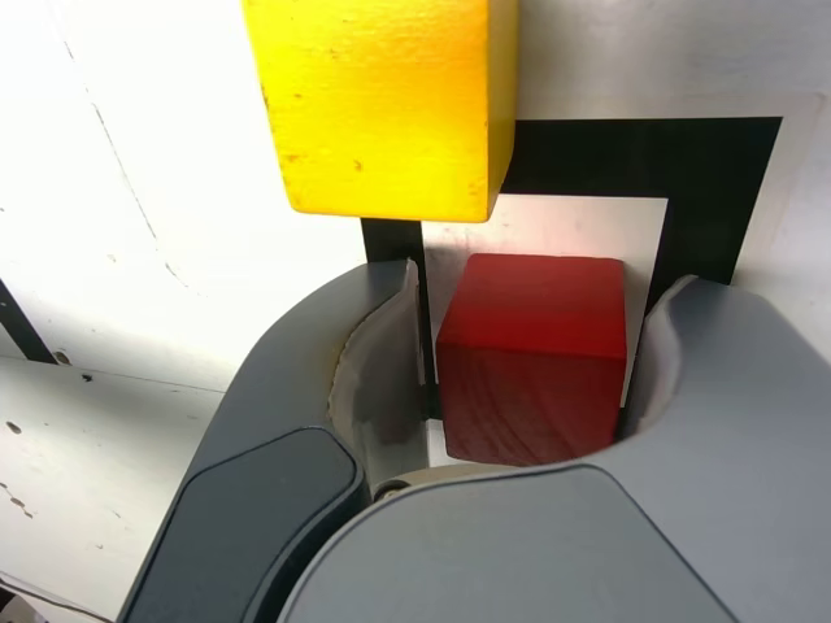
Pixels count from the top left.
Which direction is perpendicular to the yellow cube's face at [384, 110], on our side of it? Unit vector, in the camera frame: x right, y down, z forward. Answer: [-0.27, 0.58, -0.77]
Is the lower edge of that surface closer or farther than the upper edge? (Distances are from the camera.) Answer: Farther
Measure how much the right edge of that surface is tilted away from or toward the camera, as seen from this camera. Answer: 19 degrees toward
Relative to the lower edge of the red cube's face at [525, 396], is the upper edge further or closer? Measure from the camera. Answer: Closer
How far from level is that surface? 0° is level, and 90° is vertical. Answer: 4 degrees
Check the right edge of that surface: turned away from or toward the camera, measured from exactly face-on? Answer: Toward
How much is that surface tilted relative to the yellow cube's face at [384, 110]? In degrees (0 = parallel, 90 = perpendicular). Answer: 4 degrees
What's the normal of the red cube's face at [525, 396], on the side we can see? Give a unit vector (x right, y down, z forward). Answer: [-0.30, 0.52, -0.80]
